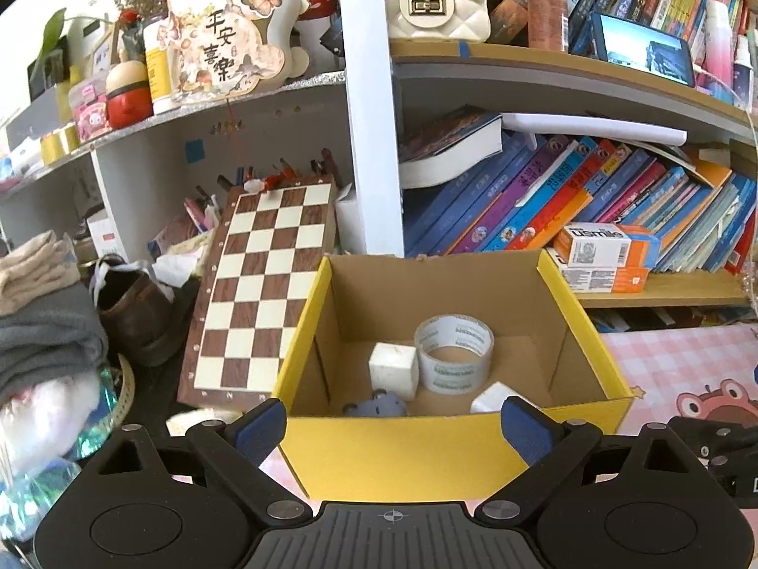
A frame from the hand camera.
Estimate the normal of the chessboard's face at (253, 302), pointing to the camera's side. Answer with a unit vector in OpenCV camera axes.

x=-0.12, y=-0.49, z=-0.86

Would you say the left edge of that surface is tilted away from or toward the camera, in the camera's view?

Away.

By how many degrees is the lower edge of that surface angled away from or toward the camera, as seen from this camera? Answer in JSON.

{"direction": "toward", "degrees": 29}

